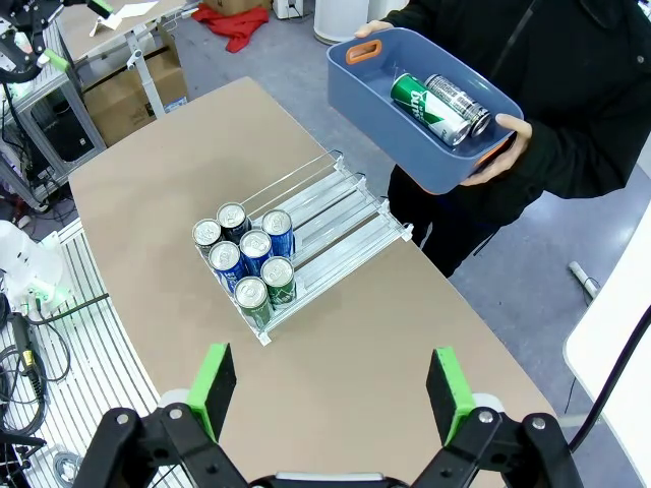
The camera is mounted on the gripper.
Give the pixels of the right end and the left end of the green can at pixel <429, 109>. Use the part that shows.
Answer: <463, 139> and <395, 80>
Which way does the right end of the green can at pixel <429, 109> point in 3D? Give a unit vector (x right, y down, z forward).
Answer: (0.61, 0.73, -0.30)
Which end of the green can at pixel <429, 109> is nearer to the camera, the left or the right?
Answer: Right.
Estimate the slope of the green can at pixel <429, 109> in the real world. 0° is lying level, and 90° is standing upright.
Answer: 2 deg.
